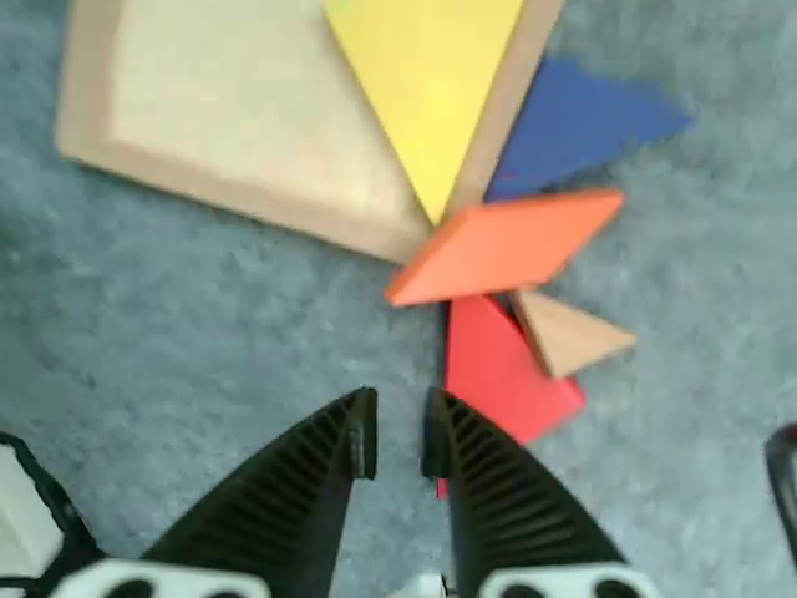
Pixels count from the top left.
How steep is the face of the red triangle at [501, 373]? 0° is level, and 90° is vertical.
3 degrees
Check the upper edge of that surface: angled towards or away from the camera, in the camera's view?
towards the camera
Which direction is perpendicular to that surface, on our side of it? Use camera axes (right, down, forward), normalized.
x=-0.08, y=0.42, z=-0.90
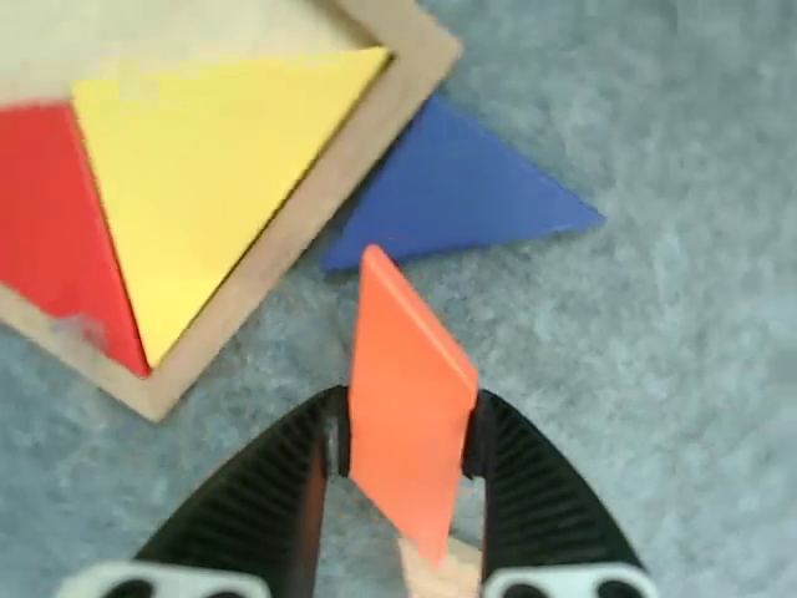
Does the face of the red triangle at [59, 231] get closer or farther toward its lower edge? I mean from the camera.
farther
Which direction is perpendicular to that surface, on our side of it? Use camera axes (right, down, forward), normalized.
x=-0.02, y=0.32, z=-0.95
